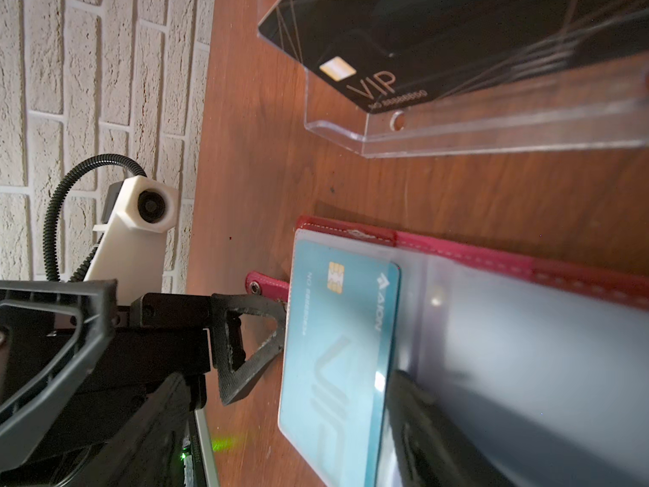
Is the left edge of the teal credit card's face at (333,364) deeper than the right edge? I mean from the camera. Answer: yes
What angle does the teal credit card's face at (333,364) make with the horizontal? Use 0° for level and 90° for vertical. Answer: 15 degrees
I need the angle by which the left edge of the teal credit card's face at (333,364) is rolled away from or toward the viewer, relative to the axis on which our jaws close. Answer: away from the viewer by 49 degrees
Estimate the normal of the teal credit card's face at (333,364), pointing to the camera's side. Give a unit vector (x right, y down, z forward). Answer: x=-0.66, y=0.04, z=-0.75
